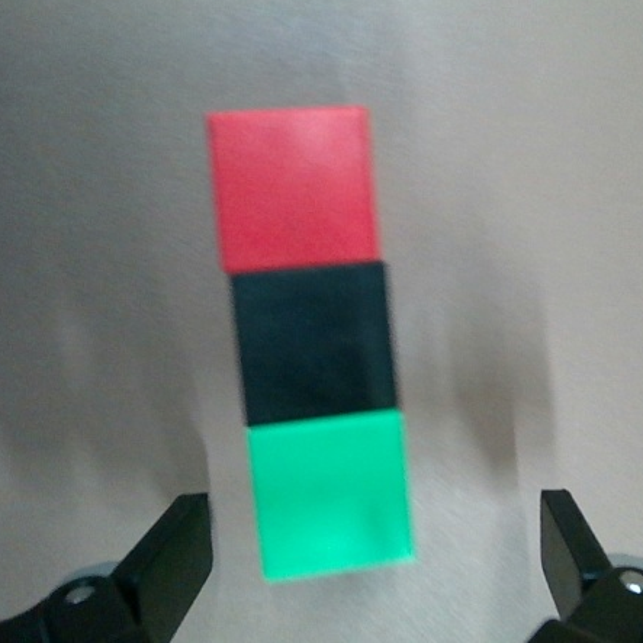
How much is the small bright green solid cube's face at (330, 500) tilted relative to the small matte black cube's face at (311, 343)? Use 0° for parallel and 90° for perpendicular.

1°

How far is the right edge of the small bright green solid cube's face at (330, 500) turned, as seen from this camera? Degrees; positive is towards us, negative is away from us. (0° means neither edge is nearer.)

0

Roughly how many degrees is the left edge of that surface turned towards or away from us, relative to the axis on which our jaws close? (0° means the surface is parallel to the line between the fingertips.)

7° towards

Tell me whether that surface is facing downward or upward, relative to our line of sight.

Down

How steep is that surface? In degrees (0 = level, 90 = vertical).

2°

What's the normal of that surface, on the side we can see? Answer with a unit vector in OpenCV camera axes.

[-0.02, 0.11, -0.99]

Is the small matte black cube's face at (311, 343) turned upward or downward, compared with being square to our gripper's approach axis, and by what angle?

3° up

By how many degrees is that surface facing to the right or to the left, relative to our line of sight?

3° left

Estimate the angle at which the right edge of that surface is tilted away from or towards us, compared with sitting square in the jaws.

7° away

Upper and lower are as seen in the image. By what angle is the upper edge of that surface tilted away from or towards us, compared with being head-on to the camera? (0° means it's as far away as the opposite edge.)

8° towards

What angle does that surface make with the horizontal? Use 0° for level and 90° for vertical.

2°

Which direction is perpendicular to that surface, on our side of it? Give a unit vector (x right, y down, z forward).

[-0.03, 0.10, -0.99]

